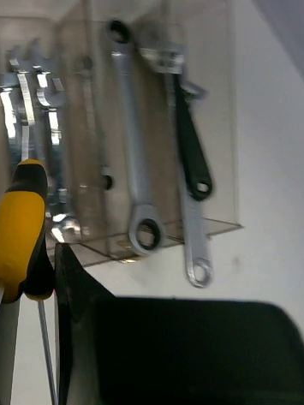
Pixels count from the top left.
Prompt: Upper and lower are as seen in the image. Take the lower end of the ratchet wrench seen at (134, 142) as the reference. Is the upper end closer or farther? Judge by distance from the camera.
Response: farther

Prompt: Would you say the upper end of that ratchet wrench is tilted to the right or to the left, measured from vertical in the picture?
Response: to the left

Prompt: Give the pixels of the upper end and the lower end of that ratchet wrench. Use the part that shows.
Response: (116, 19) and (149, 254)

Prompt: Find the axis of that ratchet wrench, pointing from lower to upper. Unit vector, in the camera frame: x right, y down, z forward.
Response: (-0.14, -0.97, 0.19)

